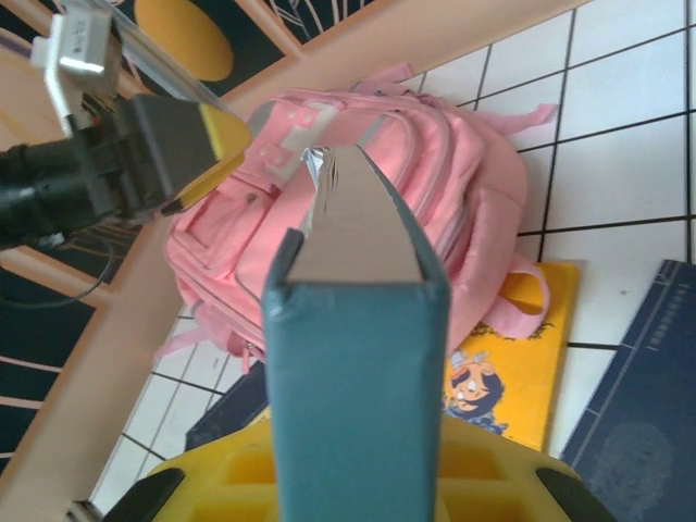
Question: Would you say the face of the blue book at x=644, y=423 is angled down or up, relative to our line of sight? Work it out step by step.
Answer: Normal (right, down, forward): [-0.63, -0.50, -0.59]
Result: Up.

